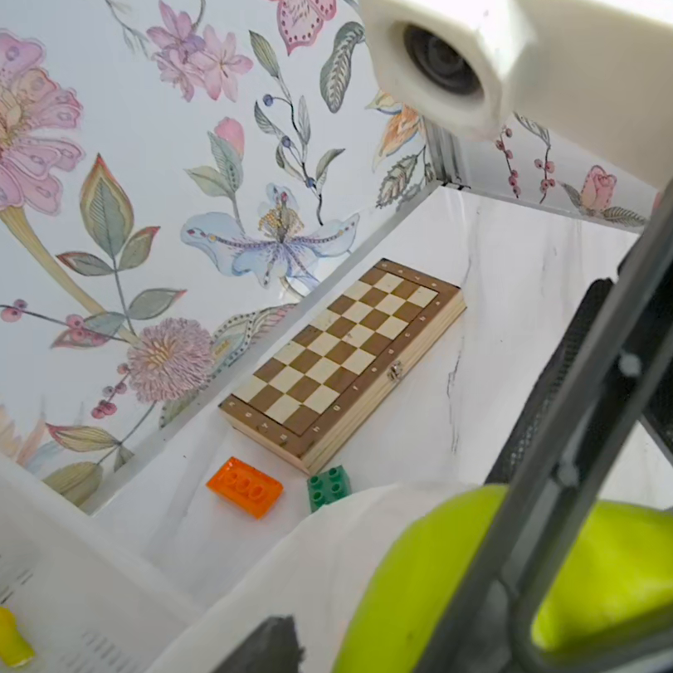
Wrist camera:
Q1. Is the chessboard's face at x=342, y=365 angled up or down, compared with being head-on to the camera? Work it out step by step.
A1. Normal (right, down, forward): x=-0.31, y=-0.70, z=-0.64
Result: up

